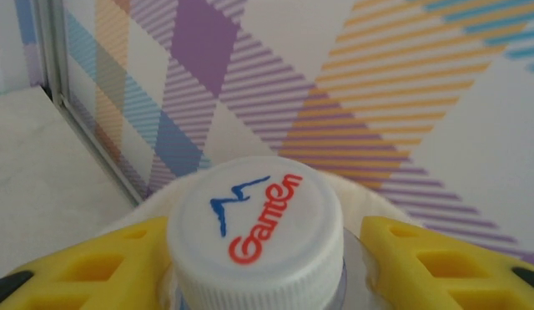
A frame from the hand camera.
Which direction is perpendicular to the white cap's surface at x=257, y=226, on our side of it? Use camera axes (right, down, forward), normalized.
[-0.07, -0.73, -0.68]

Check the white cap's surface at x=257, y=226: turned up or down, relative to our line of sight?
Up

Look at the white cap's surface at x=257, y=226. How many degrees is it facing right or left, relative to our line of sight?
6 degrees left

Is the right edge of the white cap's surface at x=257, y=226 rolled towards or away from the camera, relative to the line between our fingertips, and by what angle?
3 degrees towards the camera

